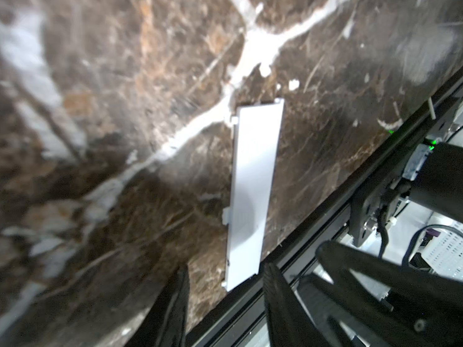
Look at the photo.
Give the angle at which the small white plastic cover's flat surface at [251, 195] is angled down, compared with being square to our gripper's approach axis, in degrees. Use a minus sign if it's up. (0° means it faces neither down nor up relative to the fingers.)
-2
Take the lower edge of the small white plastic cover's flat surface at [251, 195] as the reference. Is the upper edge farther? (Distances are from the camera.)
No
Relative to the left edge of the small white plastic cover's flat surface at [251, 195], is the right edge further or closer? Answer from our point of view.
Further
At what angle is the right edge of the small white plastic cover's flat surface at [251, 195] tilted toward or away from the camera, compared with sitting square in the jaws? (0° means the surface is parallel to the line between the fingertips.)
33° away
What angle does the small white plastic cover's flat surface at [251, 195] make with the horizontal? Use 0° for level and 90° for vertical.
0°
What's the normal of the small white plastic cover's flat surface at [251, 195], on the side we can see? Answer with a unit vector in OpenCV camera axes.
[0.57, 0.41, -0.71]
